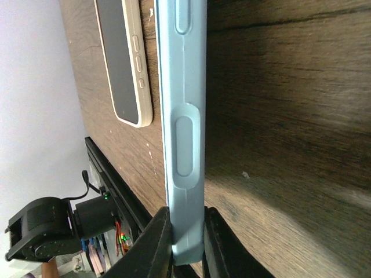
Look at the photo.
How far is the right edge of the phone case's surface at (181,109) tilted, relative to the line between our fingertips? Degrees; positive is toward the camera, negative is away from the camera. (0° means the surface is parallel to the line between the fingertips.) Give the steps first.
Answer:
Normal (right, down, forward): (0.00, 0.29, -0.96)
Line between the fingertips: (1.00, 0.00, -0.01)
Result: -1
